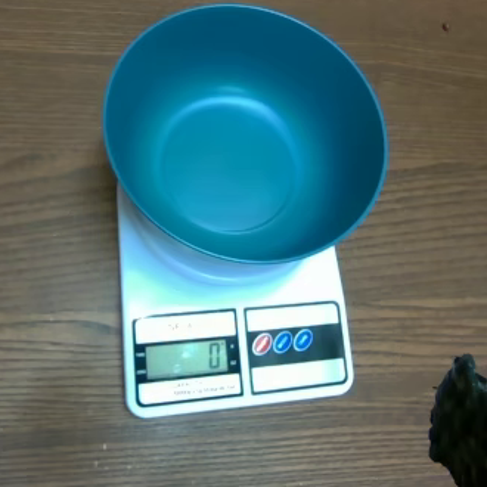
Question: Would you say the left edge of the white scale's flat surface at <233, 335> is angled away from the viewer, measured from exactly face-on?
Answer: No

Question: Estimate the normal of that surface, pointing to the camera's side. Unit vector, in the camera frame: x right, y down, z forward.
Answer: (0.24, -0.18, -0.95)

